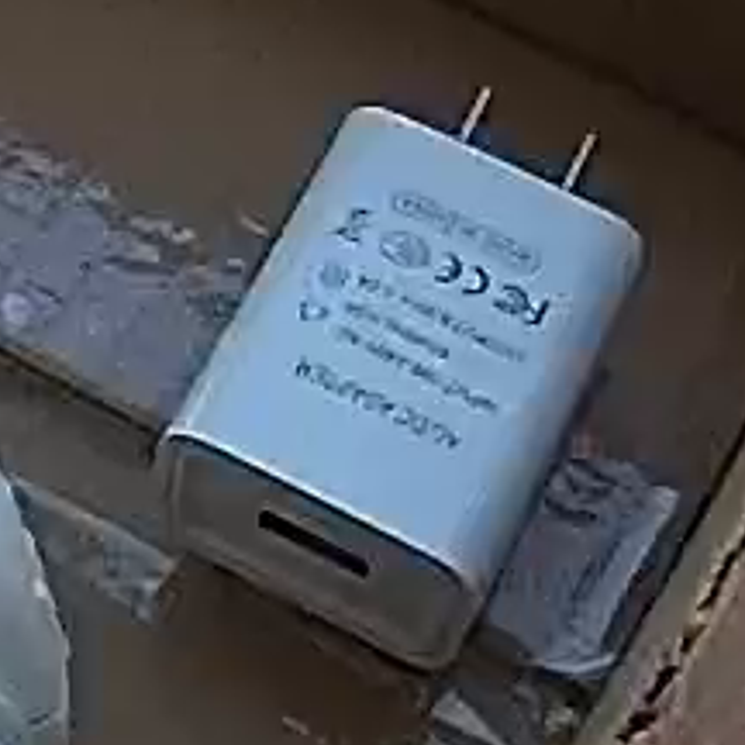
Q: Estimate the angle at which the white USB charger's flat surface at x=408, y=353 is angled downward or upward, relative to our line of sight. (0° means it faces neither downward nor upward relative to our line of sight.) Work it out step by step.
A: Normal (right, down, forward): x=0.12, y=-0.52, z=-0.85
Result: 32° up
